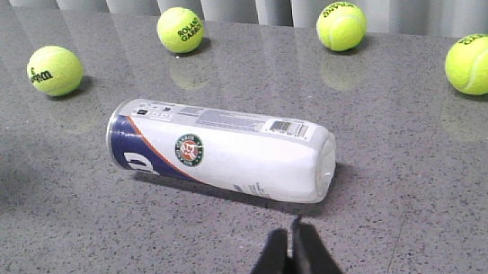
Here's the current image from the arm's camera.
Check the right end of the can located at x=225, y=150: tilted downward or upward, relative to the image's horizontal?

Down.

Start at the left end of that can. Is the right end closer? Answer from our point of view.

Yes.

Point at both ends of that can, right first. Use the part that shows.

x=334, y=169 and x=107, y=129

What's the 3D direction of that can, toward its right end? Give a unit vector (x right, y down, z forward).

(0.90, 0.15, -0.40)

